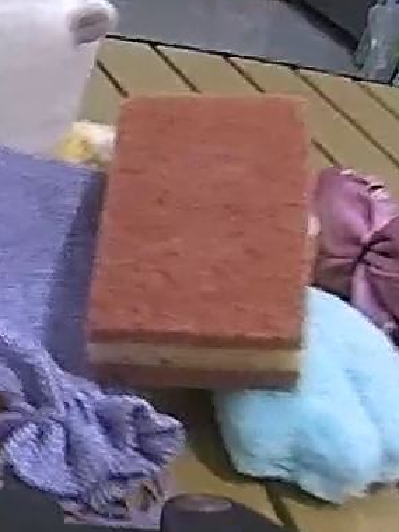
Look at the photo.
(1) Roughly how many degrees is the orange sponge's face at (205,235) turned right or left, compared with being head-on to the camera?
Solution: left by 5°
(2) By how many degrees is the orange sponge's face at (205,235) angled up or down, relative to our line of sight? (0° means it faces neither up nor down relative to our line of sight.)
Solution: up by 33°
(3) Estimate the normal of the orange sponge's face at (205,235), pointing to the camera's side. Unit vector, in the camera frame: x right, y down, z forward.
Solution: x=-0.07, y=-0.52, z=-0.85
